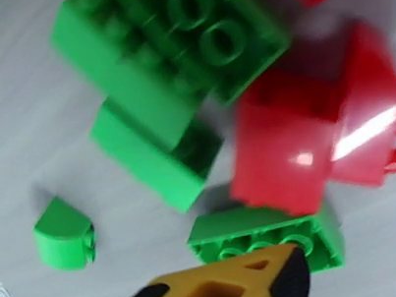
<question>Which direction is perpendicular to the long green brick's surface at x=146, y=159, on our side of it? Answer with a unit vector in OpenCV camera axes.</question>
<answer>x=-0.32, y=0.54, z=-0.78</answer>
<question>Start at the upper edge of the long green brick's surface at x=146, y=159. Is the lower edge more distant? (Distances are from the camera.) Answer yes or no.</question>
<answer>Yes</answer>
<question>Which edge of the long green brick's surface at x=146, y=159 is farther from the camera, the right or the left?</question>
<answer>The left edge</answer>
